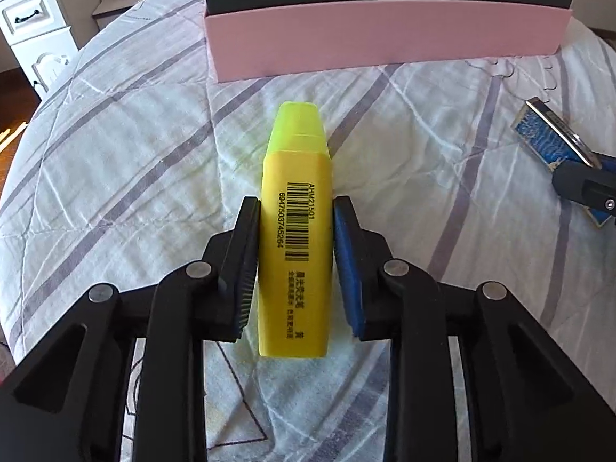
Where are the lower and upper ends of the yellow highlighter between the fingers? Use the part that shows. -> (290, 358) and (299, 101)
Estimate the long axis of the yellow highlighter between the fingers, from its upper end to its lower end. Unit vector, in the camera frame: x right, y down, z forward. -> x=-0.02, y=0.97, z=-0.24
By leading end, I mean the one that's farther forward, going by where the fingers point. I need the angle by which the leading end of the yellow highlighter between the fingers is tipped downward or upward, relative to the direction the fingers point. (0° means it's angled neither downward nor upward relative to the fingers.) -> 42° up
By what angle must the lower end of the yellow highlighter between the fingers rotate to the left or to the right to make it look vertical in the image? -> Turn it 2° right
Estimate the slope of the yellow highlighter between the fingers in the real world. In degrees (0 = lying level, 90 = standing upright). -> 11°
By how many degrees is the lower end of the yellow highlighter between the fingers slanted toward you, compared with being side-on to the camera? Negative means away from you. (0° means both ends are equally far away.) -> 17
